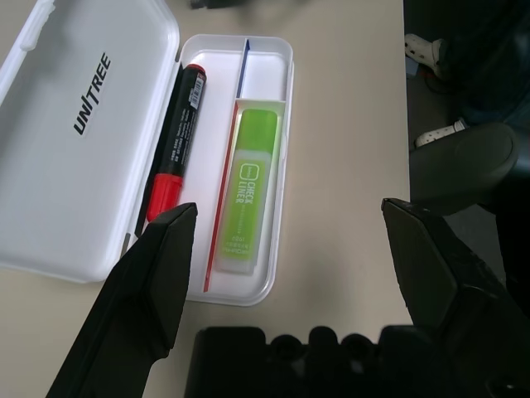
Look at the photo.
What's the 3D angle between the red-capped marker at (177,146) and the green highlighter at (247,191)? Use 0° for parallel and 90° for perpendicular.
1 deg
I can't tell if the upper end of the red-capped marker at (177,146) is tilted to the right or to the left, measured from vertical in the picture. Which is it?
To the right
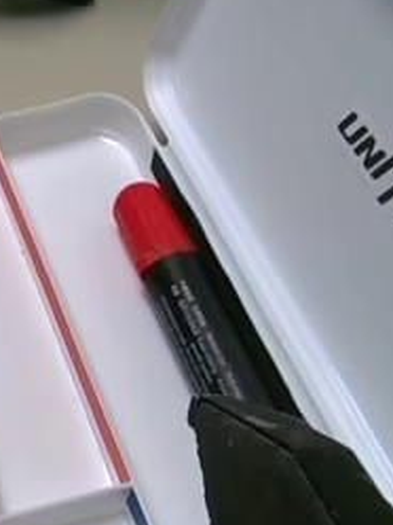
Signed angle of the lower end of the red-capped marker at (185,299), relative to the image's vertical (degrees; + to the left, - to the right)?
-26
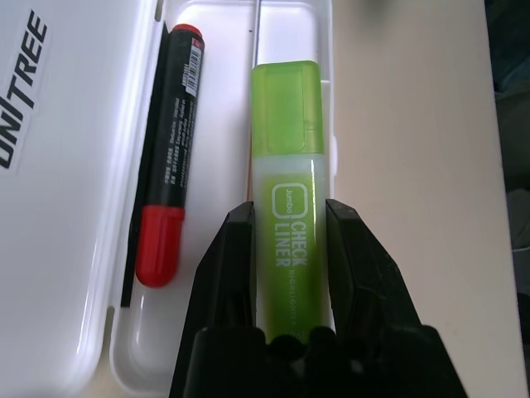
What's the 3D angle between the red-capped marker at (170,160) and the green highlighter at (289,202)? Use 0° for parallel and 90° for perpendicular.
9 deg
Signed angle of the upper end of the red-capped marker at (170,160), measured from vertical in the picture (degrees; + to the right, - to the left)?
8
